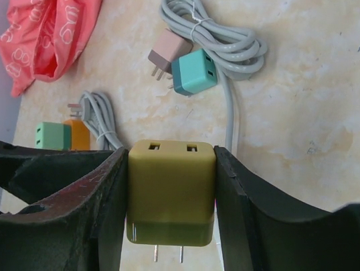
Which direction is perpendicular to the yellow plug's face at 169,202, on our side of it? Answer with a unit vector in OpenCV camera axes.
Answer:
(-0.02, 0.27, -0.96)
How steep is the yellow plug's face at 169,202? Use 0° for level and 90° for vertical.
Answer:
44°.
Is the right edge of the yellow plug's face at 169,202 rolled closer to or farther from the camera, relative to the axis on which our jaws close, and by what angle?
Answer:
Closer to the camera by 1°.
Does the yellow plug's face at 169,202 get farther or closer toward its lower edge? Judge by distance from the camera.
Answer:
Farther.
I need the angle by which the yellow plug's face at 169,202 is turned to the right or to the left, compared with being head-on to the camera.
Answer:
To the left by 4°.
